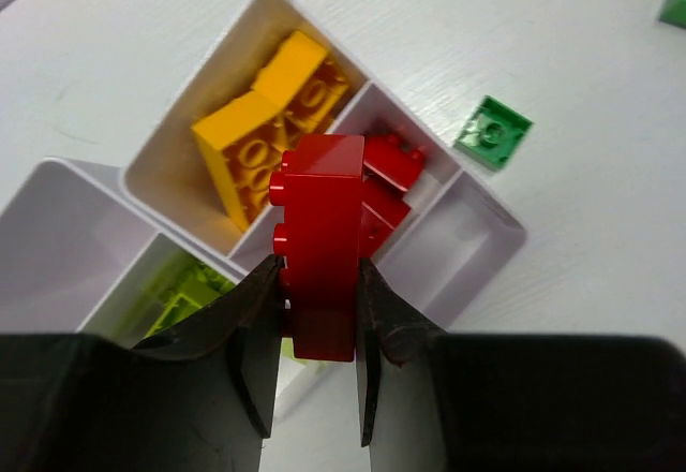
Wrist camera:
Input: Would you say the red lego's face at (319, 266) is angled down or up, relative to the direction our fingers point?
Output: up
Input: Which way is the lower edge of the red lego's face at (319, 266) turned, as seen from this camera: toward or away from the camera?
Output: away
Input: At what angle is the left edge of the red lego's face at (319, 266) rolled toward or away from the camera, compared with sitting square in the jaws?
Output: 3° away
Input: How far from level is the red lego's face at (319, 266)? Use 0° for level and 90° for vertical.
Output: 32°
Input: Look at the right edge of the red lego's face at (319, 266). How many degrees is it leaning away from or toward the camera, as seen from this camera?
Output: 6° toward
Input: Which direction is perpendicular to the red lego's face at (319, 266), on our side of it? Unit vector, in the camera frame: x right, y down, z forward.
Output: x=-0.04, y=0.58, z=-0.82
